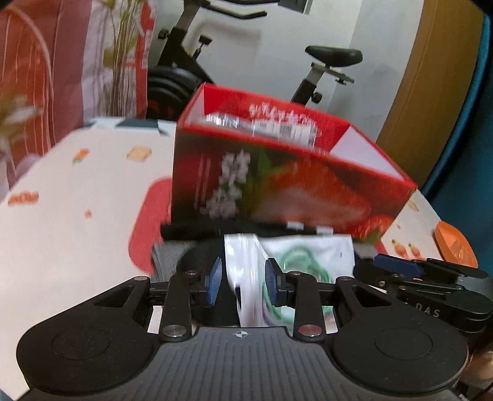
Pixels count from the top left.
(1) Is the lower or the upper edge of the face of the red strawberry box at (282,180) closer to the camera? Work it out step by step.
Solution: Normal (right, down, forward): (0.05, 0.61, -0.79)
Result: Upper
